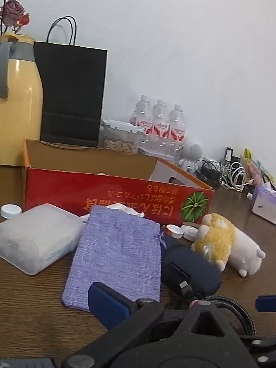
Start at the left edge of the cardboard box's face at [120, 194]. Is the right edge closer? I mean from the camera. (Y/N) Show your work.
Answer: Normal (right, down, forward): (0.39, 0.36, -0.85)
Result: N
